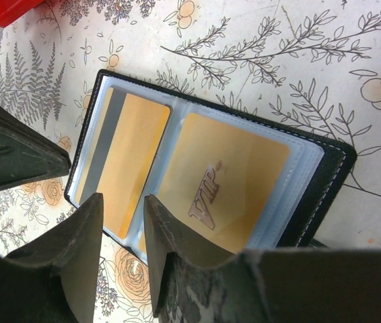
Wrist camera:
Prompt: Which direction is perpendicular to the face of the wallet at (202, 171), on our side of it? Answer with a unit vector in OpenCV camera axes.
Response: (-0.46, -0.05, -0.89)

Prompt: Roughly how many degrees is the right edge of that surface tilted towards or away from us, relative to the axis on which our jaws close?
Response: 39° towards us

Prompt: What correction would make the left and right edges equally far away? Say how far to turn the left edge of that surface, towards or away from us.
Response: Turn it 25° towards us

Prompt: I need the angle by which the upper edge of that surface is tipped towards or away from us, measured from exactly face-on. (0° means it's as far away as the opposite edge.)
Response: 2° away from us

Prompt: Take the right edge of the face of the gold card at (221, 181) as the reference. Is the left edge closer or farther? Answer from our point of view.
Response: Farther

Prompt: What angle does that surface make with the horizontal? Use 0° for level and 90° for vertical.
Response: 1°

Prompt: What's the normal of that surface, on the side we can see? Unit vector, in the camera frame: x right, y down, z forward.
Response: (-0.47, -0.06, -0.88)

